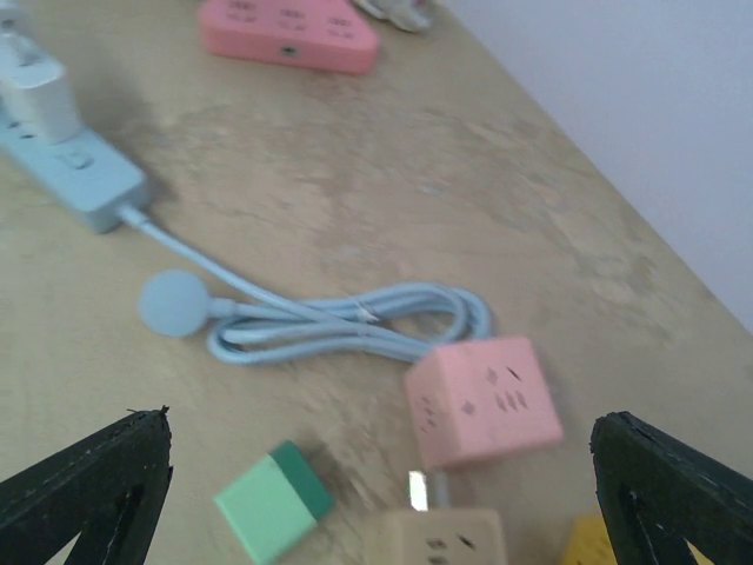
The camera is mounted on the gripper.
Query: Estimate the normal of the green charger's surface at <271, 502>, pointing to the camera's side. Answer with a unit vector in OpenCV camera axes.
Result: [0.21, -0.47, -0.86]
